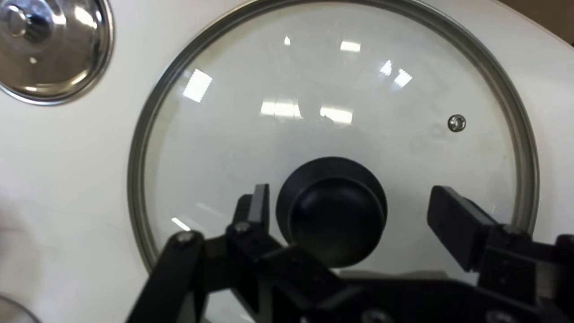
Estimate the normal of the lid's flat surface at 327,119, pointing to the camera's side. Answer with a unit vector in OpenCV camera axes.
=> [-0.04, 0.14, -0.99]
